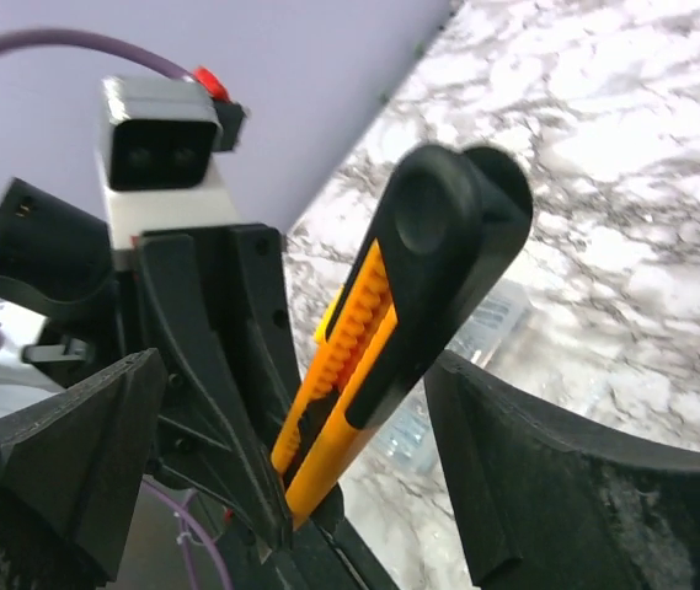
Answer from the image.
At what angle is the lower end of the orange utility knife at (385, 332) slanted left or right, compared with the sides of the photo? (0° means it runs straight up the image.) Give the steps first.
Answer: Ends: lower (277, 514); upper (493, 148)
Result: 30 degrees left.
